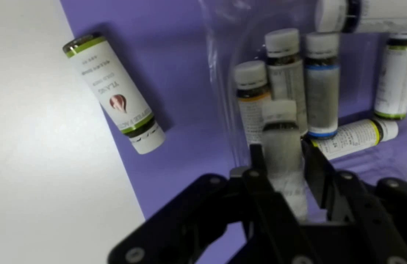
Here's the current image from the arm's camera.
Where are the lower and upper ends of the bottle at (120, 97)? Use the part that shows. (154, 149) and (79, 37)
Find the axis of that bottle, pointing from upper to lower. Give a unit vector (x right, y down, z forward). (0.43, 0.81, 0.41)
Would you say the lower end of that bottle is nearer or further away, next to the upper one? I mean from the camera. further away
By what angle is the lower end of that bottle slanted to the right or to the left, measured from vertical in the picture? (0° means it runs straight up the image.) 34° to the right
